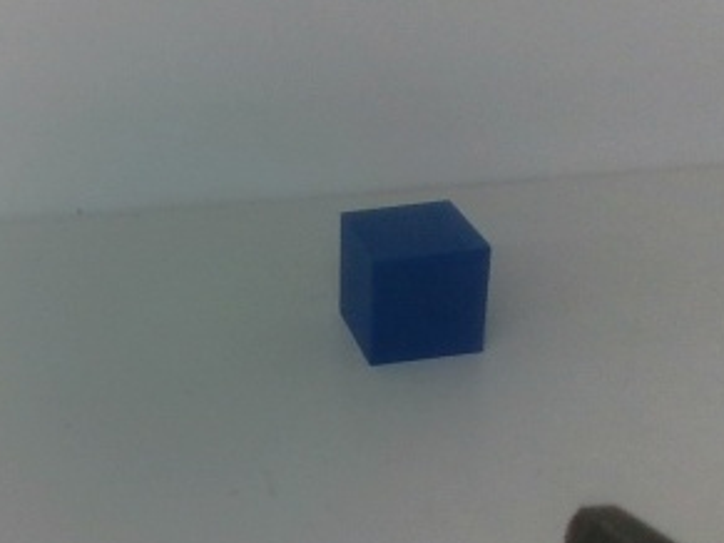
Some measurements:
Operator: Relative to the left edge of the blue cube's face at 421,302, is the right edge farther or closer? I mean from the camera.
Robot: farther
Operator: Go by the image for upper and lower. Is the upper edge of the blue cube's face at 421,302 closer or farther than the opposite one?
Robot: closer
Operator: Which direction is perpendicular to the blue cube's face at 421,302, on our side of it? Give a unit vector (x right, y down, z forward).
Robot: [0.26, 0.49, -0.83]
